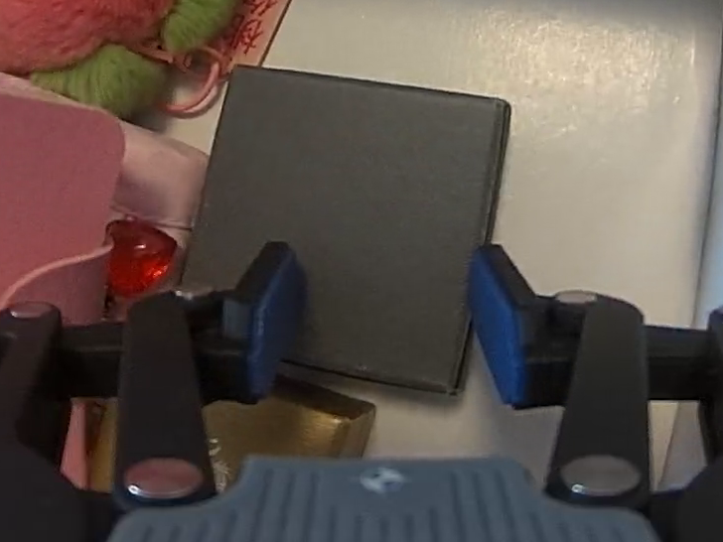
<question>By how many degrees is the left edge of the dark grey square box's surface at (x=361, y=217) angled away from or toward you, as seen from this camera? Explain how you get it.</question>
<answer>Normal (right, down, forward): [-0.15, -0.05, -0.99]
Result: 9° away from me</answer>
